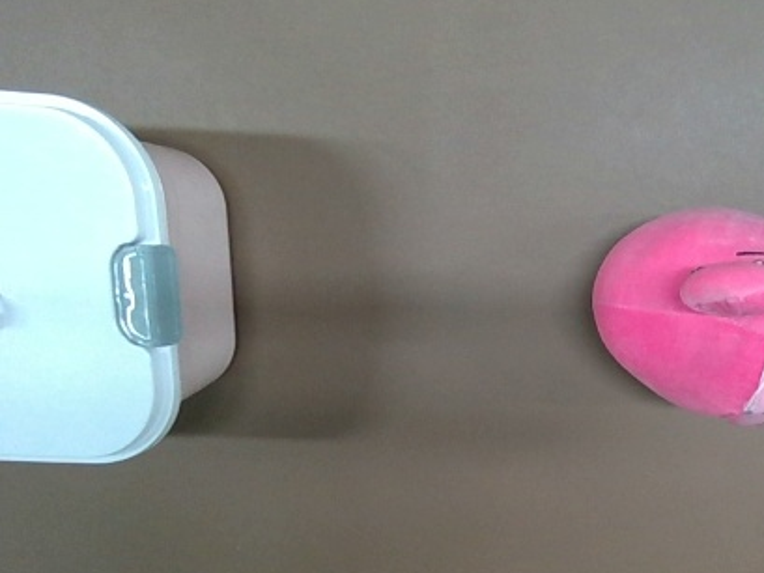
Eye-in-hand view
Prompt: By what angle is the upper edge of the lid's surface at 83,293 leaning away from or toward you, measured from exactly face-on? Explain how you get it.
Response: Normal (right, down, forward): [-0.29, 0.11, -0.95]
Result: toward me by 10°

